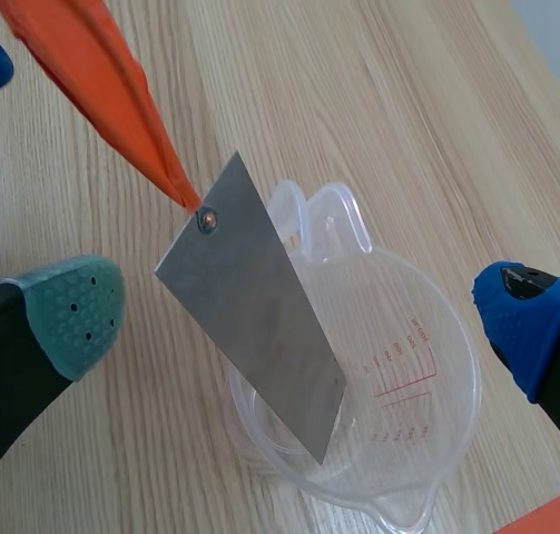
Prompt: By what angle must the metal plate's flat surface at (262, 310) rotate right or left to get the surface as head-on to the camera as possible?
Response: turn it left by 60 degrees

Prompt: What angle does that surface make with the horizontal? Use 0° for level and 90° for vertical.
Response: 55 degrees

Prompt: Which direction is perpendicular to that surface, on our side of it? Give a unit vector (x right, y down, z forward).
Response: x=0.87, y=0.12, z=-0.48

